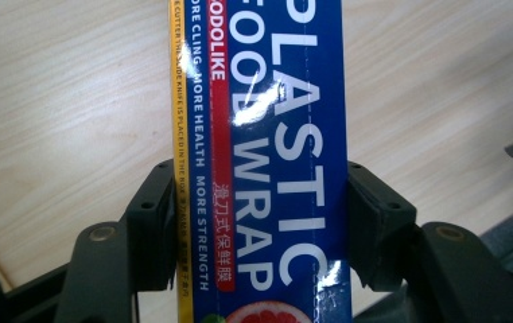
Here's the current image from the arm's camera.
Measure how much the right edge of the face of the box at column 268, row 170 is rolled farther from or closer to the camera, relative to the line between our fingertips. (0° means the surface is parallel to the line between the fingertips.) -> farther from the camera by 5°
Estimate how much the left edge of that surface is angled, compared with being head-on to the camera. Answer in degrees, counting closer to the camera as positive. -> 13
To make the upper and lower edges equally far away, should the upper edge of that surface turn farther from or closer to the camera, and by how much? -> turn it closer to the camera by 2°
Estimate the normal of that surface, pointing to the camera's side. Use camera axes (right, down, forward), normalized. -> (0.18, -0.06, -0.98)
